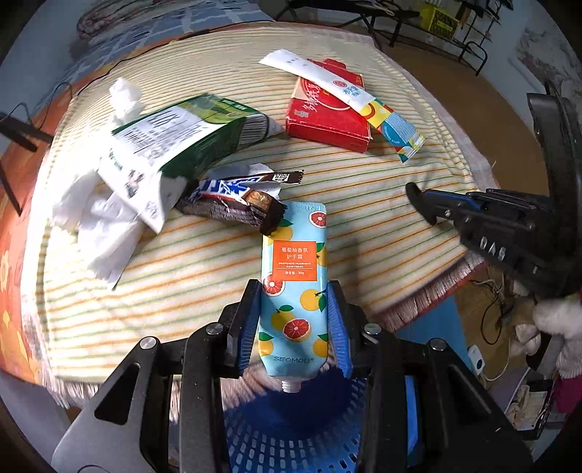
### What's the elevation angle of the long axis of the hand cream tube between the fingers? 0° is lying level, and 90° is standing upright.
1 degree

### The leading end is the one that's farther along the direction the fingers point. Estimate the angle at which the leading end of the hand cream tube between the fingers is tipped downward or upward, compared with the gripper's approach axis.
52 degrees up

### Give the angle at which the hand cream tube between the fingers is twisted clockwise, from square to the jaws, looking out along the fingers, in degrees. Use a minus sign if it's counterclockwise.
4

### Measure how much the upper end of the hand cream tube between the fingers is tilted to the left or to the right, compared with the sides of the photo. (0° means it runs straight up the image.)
3 degrees right

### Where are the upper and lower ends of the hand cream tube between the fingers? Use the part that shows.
<299, 201> and <289, 392>

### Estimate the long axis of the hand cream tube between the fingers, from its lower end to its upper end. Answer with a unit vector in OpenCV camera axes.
x=0.05, y=-0.93, z=0.36

